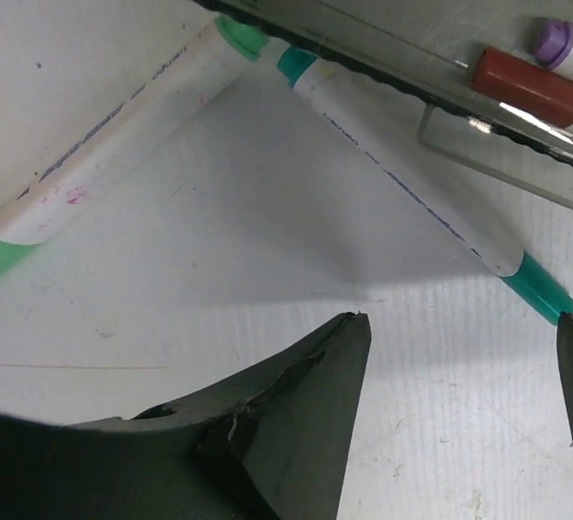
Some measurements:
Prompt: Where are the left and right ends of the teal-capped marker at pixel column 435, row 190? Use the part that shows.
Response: column 286, row 50 and column 569, row 316

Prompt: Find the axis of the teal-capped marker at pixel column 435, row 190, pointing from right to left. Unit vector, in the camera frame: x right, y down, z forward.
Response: [-0.78, -0.63, -0.07]

